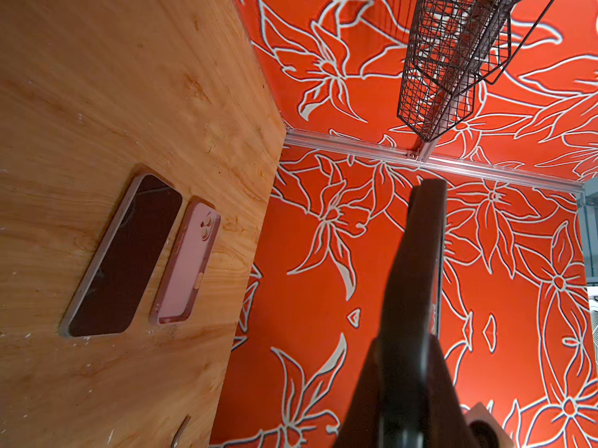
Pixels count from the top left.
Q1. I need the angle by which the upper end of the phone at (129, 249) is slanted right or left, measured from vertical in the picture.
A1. Right by 25°.

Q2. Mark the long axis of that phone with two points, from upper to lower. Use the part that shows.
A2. (162, 177) and (89, 336)

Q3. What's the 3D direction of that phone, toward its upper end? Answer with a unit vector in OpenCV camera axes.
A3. x=0.22, y=-0.95, z=0.22

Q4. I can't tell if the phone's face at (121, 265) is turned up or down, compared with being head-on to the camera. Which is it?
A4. Down.

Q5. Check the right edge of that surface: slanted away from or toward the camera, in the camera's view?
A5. Away.

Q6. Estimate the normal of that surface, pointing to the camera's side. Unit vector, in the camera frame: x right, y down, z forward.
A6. x=0.95, y=0.17, z=-0.25

